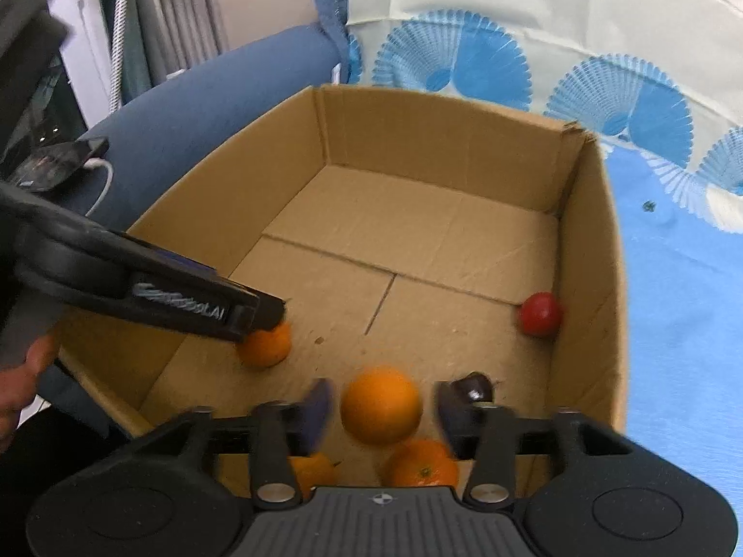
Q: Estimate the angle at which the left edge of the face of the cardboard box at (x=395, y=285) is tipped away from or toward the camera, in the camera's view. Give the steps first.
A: Normal (right, down, forward): x=-0.06, y=-0.66, z=-0.75
Result: 0°.
